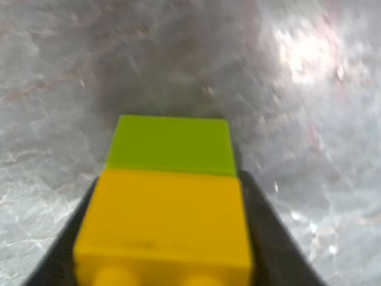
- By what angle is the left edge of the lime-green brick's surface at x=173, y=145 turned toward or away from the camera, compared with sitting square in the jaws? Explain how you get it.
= Normal (right, down, forward): (0.05, -0.73, -0.68)
Line between the fingertips: (1.00, -0.01, 0.05)
Result: 2° toward the camera
